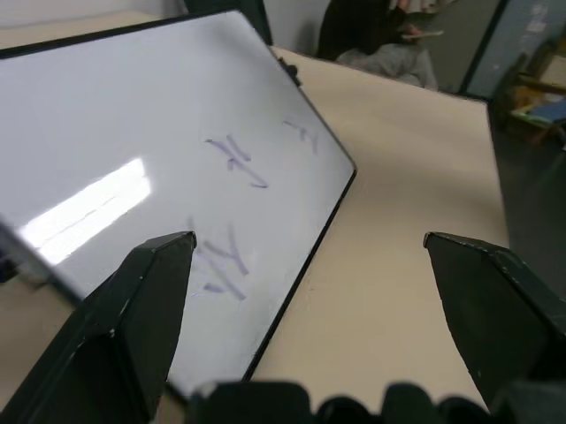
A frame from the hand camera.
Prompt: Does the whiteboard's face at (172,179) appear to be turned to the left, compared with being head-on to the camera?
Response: nope

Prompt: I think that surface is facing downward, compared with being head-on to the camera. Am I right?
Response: nope

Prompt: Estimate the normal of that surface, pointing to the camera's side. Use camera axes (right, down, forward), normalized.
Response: [0.69, -0.37, -0.63]

